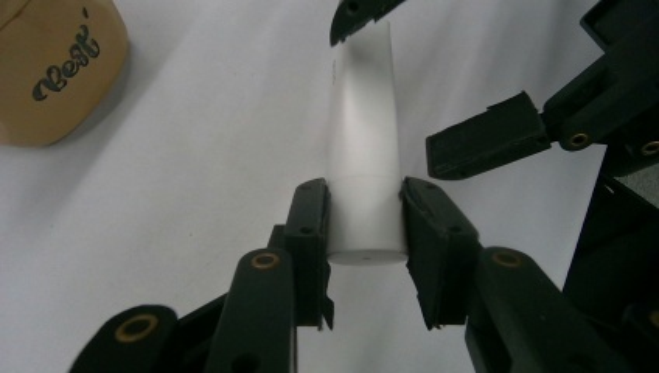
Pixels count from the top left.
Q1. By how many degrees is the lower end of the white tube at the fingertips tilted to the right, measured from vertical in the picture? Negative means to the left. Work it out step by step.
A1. Ends: lower (368, 264); upper (360, 23)
Result: 2

